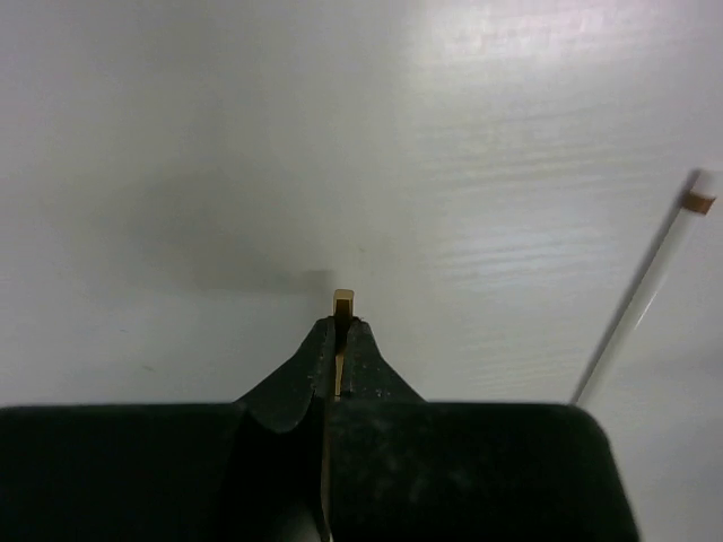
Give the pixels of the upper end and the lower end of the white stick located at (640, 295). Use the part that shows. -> (710, 172) and (577, 405)
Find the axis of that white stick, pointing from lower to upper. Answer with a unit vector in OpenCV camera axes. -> (0.21, -0.87, -0.44)
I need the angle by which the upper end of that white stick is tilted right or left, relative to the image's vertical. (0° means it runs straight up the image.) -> 30° right
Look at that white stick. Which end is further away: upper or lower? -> the lower end
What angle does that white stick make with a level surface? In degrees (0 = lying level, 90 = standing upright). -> 0°
